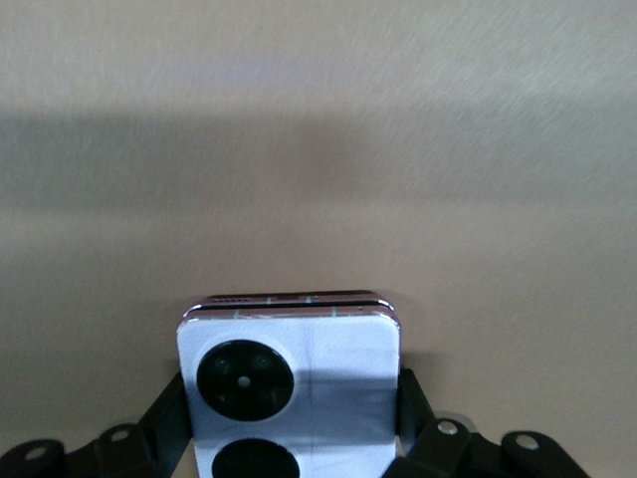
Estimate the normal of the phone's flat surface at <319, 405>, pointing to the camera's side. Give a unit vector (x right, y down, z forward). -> x=0.07, y=0.25, z=-0.96
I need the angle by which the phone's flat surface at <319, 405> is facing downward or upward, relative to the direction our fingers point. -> Downward by 8 degrees
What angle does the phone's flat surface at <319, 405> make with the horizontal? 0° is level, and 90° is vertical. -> 4 degrees
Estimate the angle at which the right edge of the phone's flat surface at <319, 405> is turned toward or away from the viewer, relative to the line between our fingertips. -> Away from the viewer by 4 degrees
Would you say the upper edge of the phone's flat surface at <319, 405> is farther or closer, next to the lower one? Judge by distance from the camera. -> Closer
